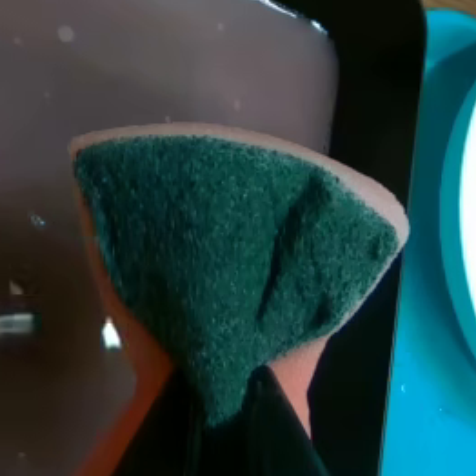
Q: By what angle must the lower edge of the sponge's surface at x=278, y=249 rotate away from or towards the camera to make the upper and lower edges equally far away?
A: turn it 4 deg towards the camera
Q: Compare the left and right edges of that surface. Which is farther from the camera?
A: right
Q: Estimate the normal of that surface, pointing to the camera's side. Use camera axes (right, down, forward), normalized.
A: (0.11, 0.05, -0.99)
